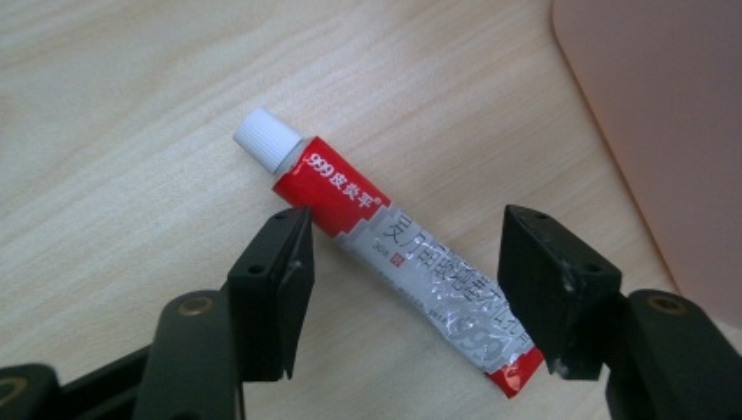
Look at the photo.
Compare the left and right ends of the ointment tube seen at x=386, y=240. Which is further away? the right end
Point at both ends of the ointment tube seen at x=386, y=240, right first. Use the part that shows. x=538, y=369 and x=245, y=120
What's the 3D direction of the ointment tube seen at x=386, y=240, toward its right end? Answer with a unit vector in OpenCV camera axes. x=0.74, y=0.64, z=0.21
